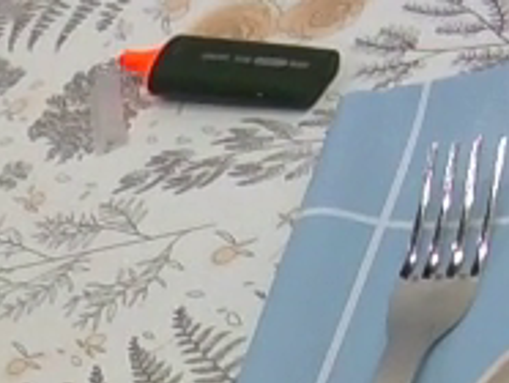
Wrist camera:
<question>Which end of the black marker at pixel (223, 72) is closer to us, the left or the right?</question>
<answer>the right end</answer>
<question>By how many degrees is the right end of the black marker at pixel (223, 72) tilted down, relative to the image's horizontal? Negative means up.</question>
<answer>4</answer>
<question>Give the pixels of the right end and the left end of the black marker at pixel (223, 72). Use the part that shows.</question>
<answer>(335, 79) and (117, 65)</answer>
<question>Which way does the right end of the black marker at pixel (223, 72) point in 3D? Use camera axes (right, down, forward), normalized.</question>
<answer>x=0.87, y=0.19, z=-0.46</answer>
